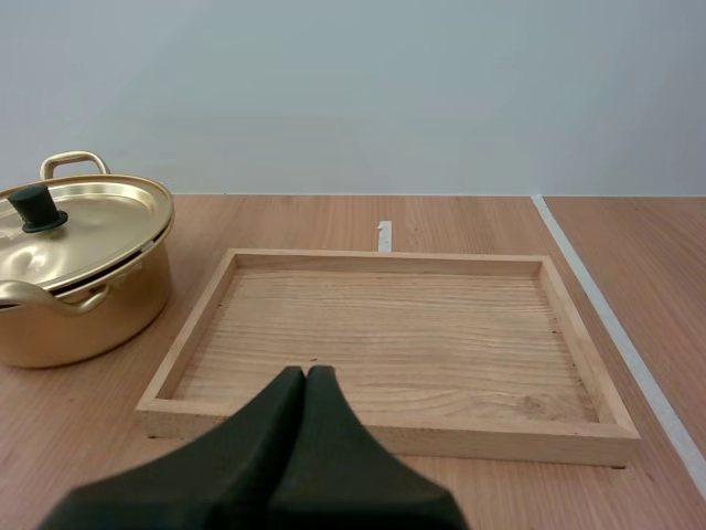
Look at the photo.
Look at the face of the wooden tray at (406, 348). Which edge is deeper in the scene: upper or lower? Upper
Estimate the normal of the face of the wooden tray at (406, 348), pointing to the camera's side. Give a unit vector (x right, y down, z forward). [-0.03, -0.81, -0.59]
